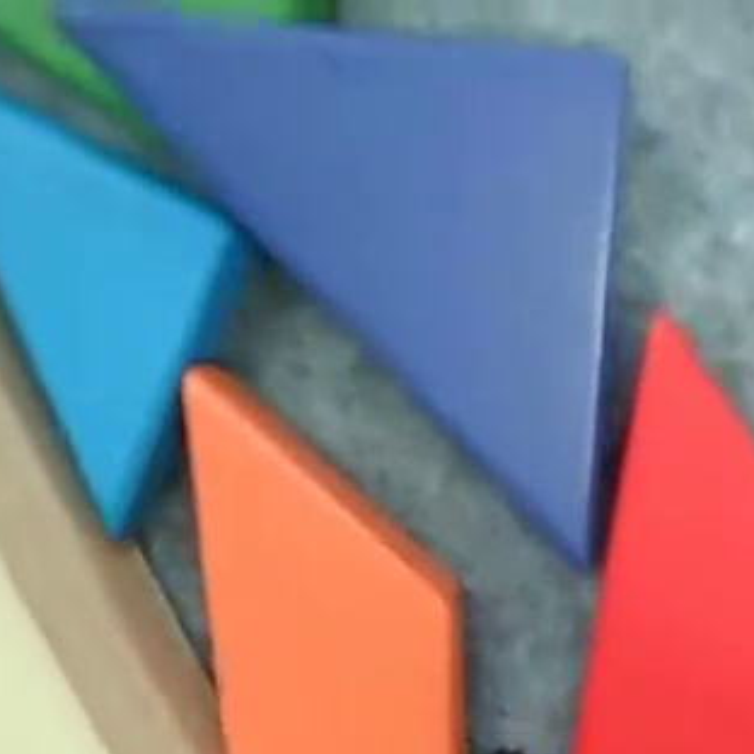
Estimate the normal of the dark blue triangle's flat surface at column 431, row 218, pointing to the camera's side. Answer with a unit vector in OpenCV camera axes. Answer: x=-0.04, y=0.14, z=-0.99
